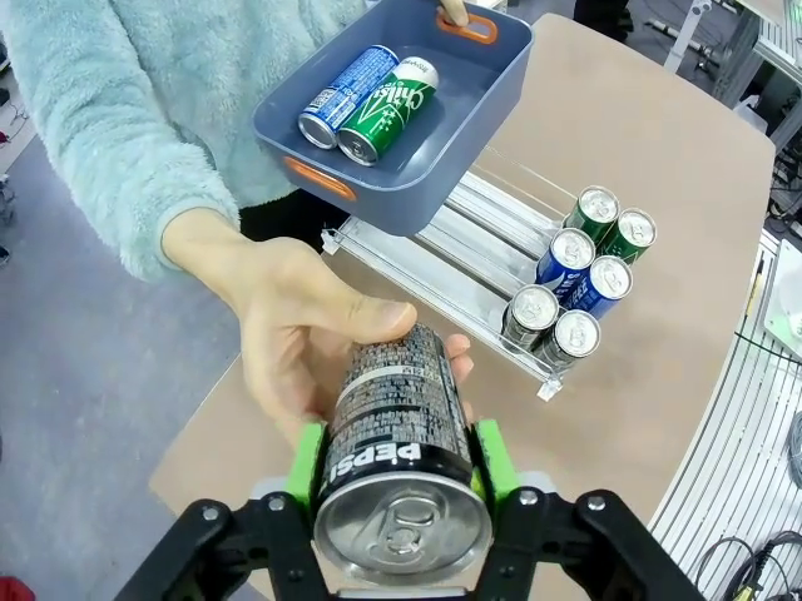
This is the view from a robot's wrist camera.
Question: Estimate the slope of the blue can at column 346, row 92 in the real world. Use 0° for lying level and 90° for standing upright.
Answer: 1°.

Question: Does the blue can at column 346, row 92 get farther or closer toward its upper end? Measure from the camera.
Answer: Farther.

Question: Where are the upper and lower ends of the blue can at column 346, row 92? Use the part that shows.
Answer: column 388, row 48 and column 305, row 138

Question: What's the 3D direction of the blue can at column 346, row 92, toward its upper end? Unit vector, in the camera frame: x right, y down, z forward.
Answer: x=0.52, y=-0.82, z=0.25

